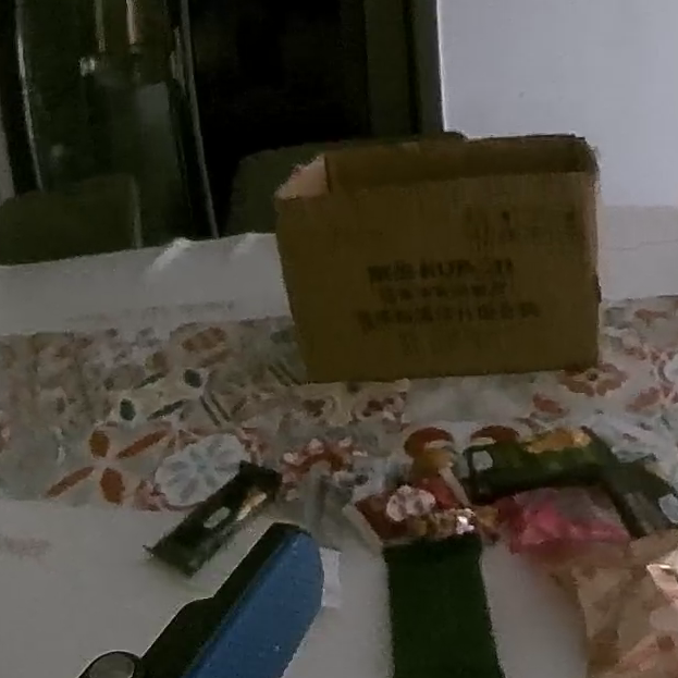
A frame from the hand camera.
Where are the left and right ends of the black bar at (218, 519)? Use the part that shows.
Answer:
(165, 572) and (273, 466)
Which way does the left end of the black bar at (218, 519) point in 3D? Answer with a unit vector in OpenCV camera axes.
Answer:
(-0.61, 0.47, -0.63)
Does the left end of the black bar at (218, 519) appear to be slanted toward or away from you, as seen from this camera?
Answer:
Toward me
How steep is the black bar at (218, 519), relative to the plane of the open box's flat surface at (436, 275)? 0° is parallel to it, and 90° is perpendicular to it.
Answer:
65 deg
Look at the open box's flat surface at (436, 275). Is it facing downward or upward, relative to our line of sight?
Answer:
Downward
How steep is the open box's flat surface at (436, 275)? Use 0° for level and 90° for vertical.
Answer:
88 deg
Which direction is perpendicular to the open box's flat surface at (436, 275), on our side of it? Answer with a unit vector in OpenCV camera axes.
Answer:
(-0.24, 0.48, -0.84)
